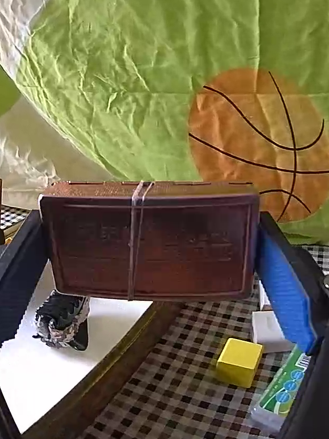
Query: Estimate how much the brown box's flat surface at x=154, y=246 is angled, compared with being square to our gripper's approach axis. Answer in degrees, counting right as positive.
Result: -6
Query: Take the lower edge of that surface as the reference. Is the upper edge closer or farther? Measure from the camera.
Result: Closer.
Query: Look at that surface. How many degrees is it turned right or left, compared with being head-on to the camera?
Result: 6° left.
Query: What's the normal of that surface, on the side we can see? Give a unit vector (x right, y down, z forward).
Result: (-0.06, 0.37, -0.93)
